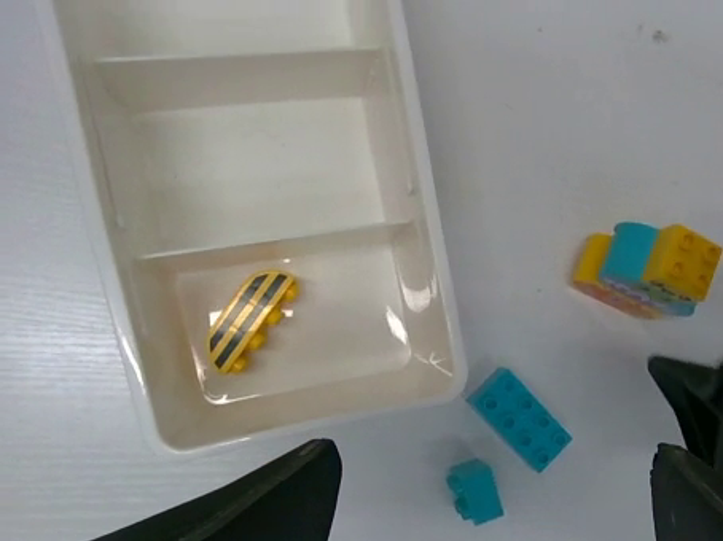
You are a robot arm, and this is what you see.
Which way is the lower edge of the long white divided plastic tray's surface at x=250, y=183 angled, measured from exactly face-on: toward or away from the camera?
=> Toward the camera
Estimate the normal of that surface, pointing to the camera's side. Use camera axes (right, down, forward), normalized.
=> (0.07, -0.12, -0.99)
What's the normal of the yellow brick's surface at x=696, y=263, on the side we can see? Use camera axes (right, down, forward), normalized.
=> (0.04, -0.11, -0.99)
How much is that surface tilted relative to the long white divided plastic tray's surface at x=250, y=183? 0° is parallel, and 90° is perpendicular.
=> 2 degrees
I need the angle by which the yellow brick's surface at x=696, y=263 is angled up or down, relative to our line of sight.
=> 7 degrees up
